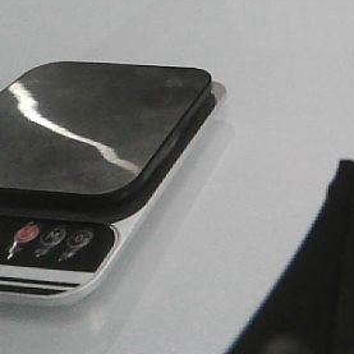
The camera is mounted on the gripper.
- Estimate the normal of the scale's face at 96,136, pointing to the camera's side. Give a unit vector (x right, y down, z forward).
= x=-0.17, y=-0.78, z=-0.60
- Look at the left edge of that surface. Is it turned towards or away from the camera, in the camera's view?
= Away.
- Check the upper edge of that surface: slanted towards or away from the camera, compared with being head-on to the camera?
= Away.
